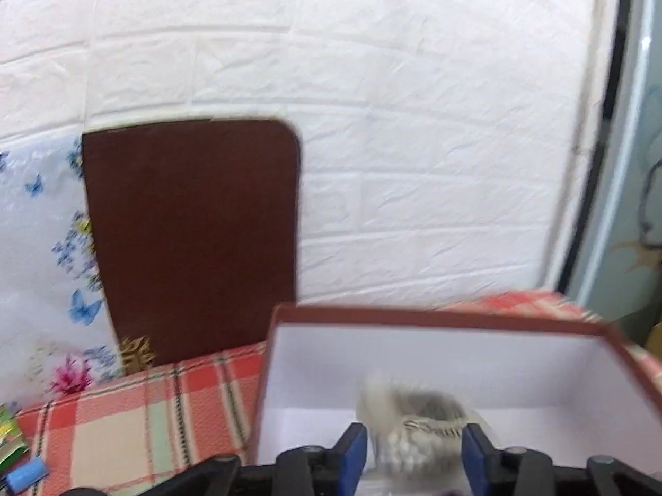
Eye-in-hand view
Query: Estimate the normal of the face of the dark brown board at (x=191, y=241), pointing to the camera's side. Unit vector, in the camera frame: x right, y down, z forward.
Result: [0.42, 0.29, -0.86]
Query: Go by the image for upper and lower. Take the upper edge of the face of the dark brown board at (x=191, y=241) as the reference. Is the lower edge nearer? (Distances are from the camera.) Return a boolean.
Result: False
